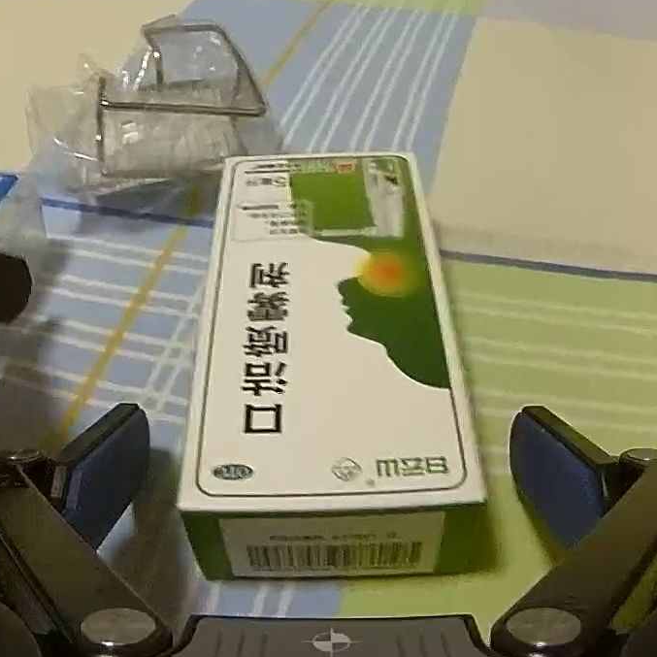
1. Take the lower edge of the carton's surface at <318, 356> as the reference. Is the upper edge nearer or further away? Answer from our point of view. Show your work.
Normal (right, down, forward): x=-0.01, y=-0.66, z=-0.75
Result: Further away
